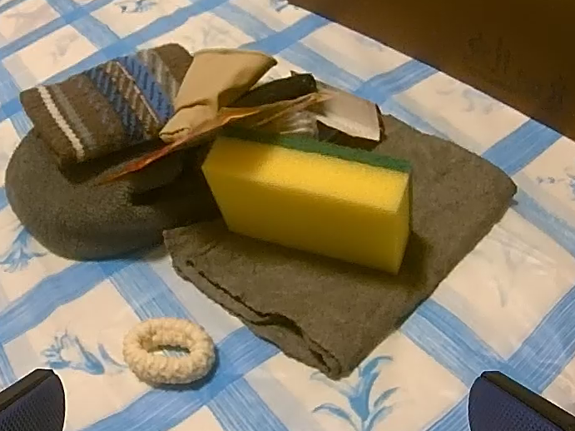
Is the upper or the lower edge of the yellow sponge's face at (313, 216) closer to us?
Upper.
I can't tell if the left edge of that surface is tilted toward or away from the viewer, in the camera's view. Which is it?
Away.
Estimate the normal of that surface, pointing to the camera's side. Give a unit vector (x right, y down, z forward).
x=-0.37, y=0.76, z=-0.54
